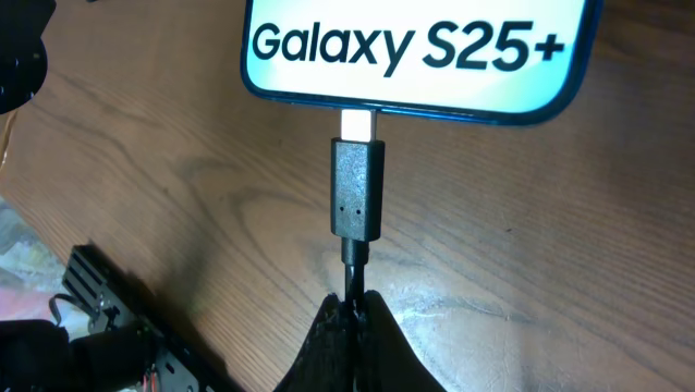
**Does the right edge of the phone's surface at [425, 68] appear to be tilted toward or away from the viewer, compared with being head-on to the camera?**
toward

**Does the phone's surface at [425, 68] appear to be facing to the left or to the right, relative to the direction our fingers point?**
left

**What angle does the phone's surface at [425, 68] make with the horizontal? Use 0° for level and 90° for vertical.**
9 degrees

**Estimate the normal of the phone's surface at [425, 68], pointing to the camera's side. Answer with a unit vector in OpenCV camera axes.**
[-0.43, 0.08, -0.90]

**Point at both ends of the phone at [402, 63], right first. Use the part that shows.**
[586, 68] and [240, 59]

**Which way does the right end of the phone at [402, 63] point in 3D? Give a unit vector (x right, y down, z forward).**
[0.89, 0.18, -0.41]

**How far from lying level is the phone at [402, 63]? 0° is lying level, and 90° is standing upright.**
4 degrees

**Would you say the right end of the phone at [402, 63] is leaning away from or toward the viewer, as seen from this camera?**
toward

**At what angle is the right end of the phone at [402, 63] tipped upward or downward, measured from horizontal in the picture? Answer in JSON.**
{"direction": "down", "degrees": 1}

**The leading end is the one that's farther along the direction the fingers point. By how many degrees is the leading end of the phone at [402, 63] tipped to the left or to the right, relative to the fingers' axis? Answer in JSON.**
{"direction": "left", "degrees": 63}

